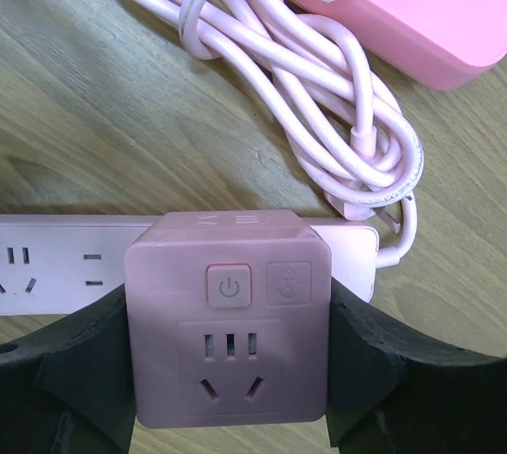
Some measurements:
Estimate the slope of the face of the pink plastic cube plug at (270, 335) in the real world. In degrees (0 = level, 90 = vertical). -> 7 degrees
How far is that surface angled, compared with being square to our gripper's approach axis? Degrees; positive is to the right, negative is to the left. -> 4
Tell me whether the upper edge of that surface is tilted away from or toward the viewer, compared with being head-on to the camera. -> Toward
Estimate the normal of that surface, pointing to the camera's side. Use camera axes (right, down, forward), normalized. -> (0.07, 0.13, -0.99)
